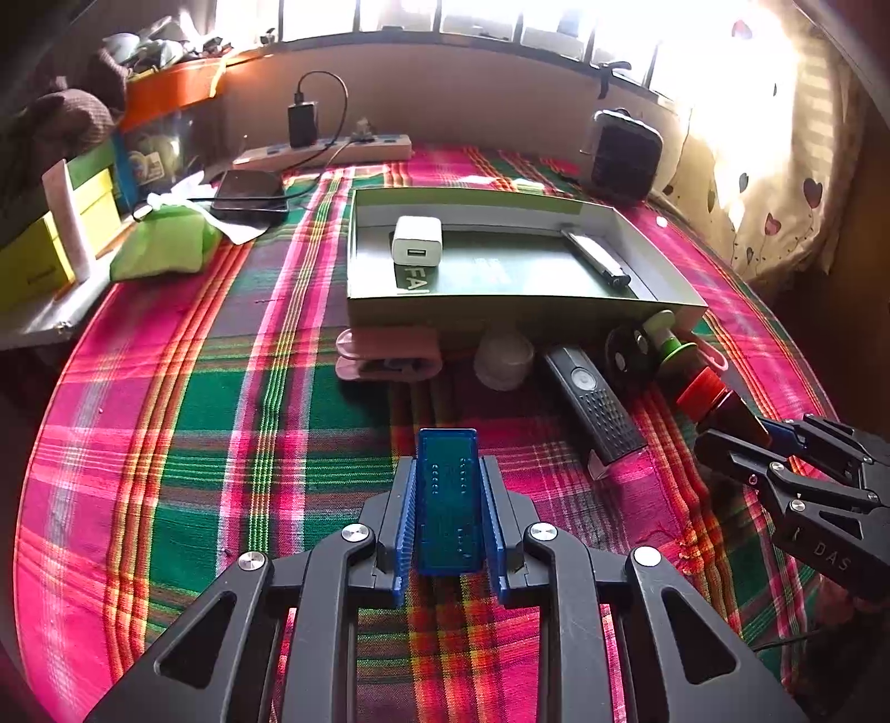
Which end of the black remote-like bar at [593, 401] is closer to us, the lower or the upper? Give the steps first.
Ends: upper [556, 344]; lower [627, 458]
Axis, lower to upper (right, down, forward): x=-0.31, y=-0.73, z=0.61
Result: Lower.
